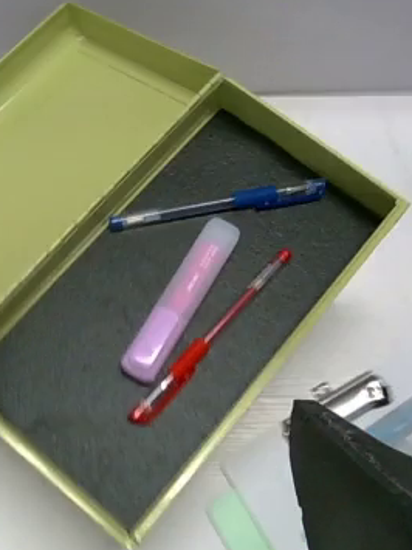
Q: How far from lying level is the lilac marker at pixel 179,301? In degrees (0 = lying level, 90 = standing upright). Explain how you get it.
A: Ends: upper 227,222; lower 133,378
Axis, lower to upper (right, down, forward): [0.46, -0.77, 0.45]
Up: [0.11, -0.39, -0.92]
Result: 4 degrees
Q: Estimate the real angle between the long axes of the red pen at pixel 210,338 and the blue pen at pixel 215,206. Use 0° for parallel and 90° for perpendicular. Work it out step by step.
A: Ends: lower 134,424; upper 287,249
Axis, upper to lower (right, down, forward): [-0.62, 0.68, -0.39]
Other ends: right 326,188; left 108,224
Other axis, left to right: [0.98, -0.16, 0.14]
Result: 40 degrees
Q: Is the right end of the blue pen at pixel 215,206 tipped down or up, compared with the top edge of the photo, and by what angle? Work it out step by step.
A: Ends: right 326,188; left 108,224
Result: 9 degrees up
